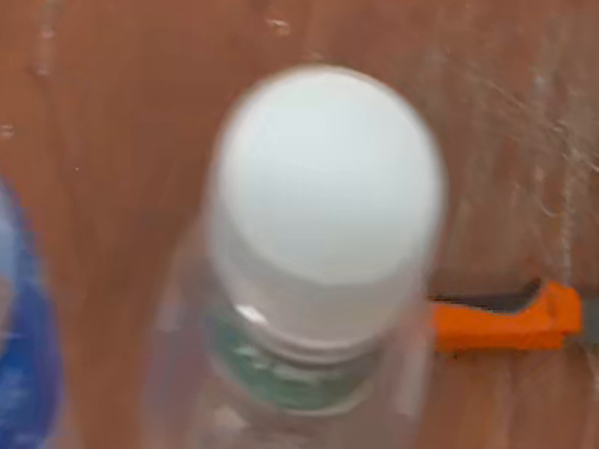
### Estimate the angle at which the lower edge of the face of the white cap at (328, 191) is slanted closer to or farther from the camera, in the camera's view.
closer by 24 deg

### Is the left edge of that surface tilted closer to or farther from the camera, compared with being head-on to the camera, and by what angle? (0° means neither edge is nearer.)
closer by 9 deg

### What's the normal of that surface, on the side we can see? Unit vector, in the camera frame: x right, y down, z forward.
(0.12, -0.37, -0.92)

